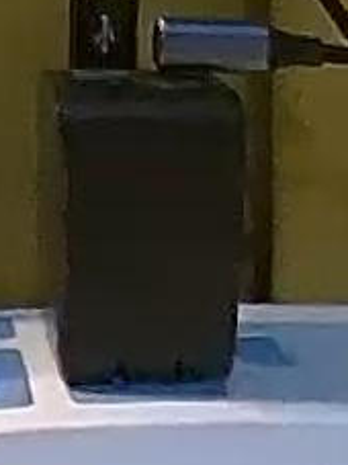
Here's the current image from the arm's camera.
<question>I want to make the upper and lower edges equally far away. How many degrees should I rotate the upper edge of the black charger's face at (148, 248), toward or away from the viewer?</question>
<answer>turn it away from the viewer by 16 degrees</answer>
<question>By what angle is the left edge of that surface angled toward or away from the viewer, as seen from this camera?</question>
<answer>toward by 11 degrees</answer>
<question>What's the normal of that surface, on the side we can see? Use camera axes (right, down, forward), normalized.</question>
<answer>(0.20, 0.26, -0.94)</answer>
